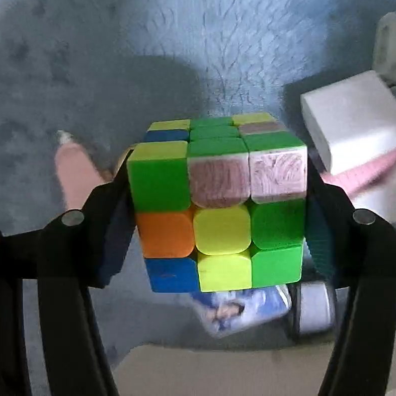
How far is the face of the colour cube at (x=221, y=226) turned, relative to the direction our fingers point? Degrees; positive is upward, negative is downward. 13
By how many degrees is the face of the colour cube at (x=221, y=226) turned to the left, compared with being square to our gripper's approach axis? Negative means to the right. 0
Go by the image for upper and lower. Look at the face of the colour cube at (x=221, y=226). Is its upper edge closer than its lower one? Yes
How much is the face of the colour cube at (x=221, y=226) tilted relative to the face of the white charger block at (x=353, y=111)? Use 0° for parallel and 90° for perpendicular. 51°
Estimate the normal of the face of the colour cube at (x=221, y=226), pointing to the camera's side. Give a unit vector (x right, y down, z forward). [-0.05, 0.41, -0.91]
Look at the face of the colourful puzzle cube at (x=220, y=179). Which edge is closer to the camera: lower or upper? Upper
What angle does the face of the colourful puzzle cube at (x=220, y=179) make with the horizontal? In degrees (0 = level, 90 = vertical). 15°
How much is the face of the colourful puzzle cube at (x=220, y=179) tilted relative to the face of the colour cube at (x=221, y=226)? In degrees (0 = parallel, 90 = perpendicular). 0°
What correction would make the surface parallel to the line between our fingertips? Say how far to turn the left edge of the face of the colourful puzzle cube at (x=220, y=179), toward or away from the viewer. 0°
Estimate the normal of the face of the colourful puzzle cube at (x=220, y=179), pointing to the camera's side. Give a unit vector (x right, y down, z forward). [-0.05, 0.42, -0.91]
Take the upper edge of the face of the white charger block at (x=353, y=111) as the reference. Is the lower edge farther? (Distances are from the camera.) No
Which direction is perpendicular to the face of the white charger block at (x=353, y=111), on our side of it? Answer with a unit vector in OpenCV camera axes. [-0.28, -0.42, -0.86]
